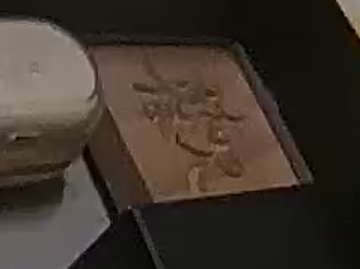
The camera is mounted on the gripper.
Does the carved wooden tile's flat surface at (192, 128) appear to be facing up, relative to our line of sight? yes
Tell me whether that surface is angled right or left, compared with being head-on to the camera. right
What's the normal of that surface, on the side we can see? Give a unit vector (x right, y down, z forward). (0.58, -0.57, -0.58)
